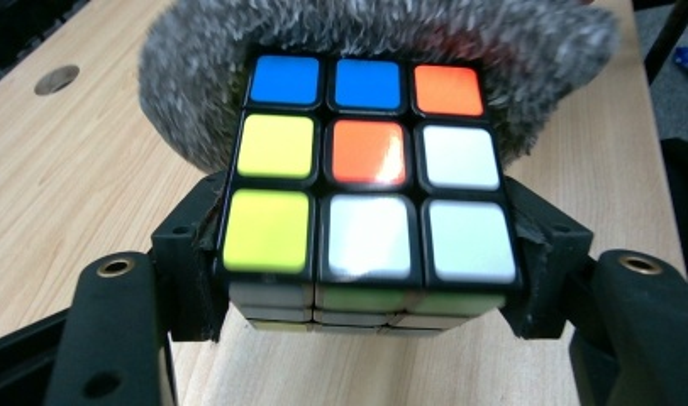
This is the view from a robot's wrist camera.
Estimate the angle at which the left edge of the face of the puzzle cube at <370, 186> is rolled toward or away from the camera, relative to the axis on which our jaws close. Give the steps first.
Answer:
Normal (right, down, forward): [0.08, -0.41, -0.91]
Line between the fingertips: [1.00, 0.01, 0.04]
Result: 2° toward
